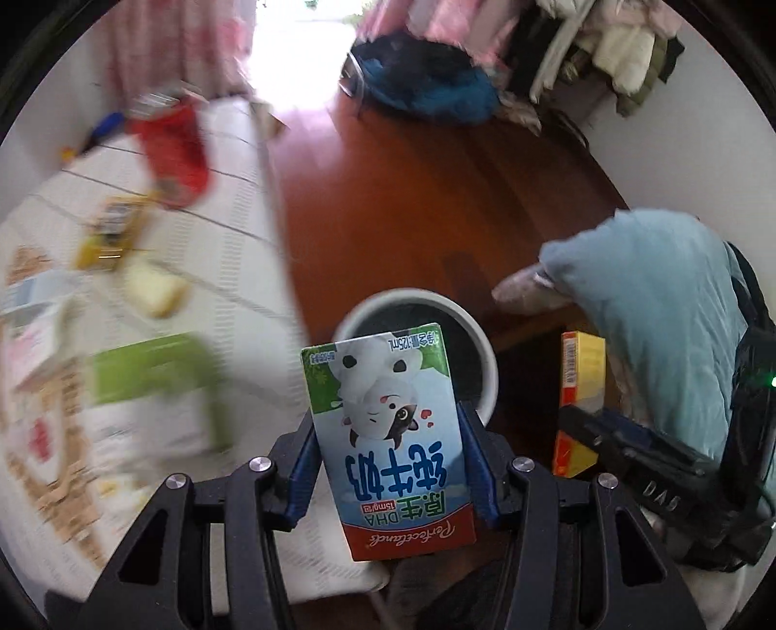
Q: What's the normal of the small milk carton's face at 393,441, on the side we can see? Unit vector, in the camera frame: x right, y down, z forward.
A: [0.00, -0.19, -0.98]
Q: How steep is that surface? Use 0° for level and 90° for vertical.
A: 15 deg
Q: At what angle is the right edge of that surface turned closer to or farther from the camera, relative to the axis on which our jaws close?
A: closer by 1 deg
